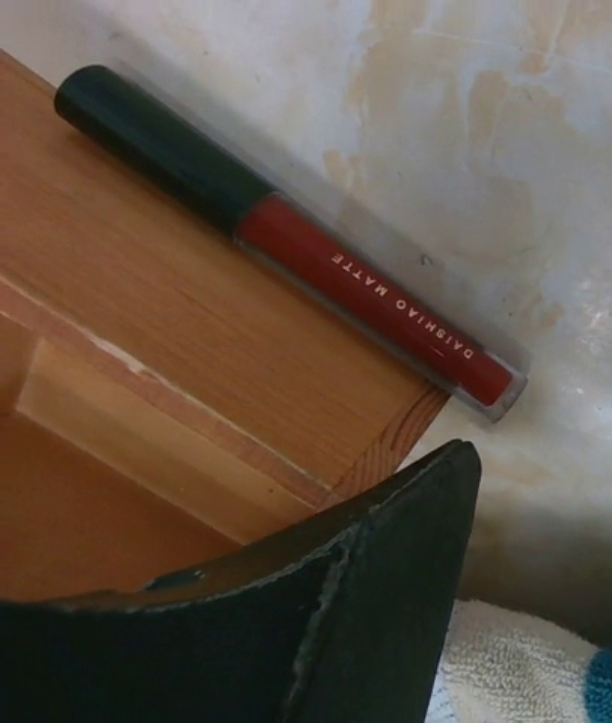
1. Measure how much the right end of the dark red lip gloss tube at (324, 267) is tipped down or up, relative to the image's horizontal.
37 deg down
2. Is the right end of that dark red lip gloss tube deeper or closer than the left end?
Closer
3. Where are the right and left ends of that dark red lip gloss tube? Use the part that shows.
(510, 406) and (70, 77)
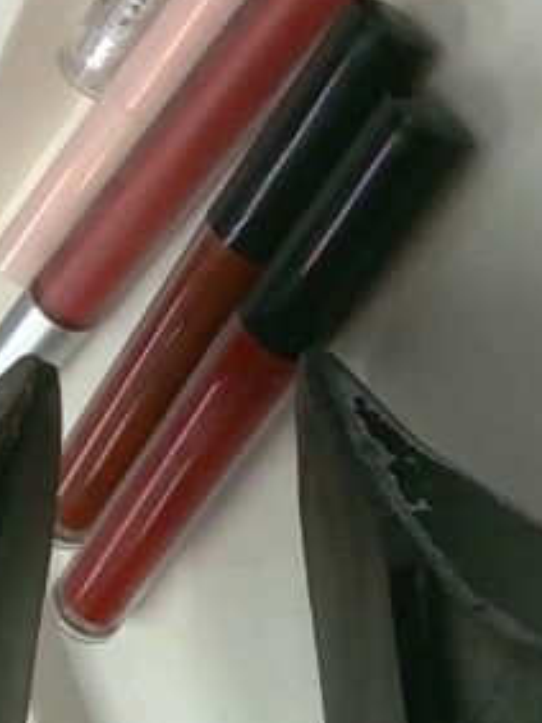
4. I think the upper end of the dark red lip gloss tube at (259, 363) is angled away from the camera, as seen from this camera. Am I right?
No
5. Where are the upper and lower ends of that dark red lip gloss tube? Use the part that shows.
(443, 106) and (66, 630)
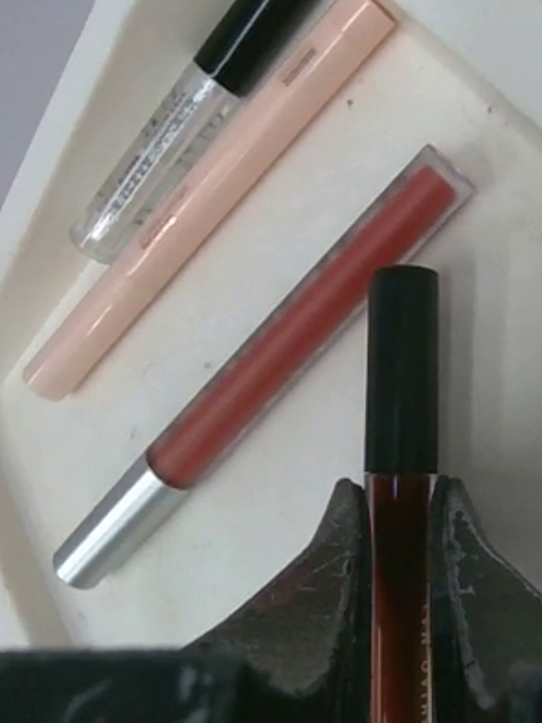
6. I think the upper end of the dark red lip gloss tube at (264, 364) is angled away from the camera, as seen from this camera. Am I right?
No
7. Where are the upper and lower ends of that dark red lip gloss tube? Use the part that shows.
(447, 162) and (67, 583)
